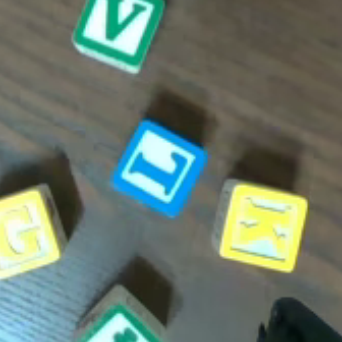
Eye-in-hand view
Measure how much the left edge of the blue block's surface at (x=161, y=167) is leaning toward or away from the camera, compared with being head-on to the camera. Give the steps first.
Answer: Normal (right, down, forward): [0.06, 0.06, -1.00]
Result: 3° toward the camera.
